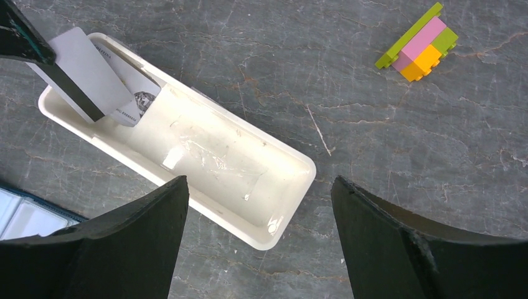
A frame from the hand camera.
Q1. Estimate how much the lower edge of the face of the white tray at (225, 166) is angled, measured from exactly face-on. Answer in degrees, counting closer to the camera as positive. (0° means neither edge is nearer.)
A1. 4

